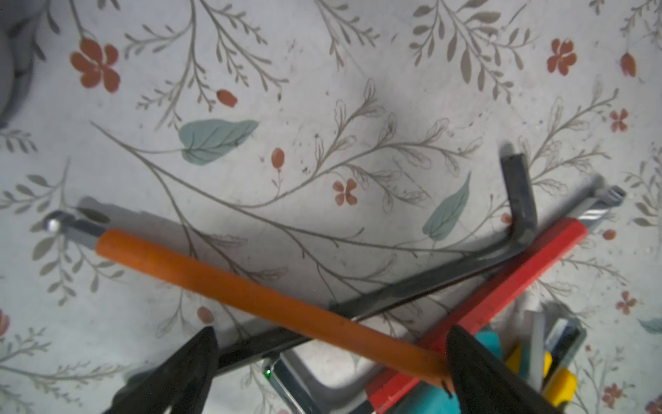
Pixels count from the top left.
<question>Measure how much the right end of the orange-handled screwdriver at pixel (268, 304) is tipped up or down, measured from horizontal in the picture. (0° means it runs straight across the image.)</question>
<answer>down by 21°</answer>
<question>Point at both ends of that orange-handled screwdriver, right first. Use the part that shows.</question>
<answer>(453, 377) and (46, 217)</answer>
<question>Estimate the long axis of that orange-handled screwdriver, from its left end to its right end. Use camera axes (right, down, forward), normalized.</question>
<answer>(0.93, 0.36, 0.04)</answer>
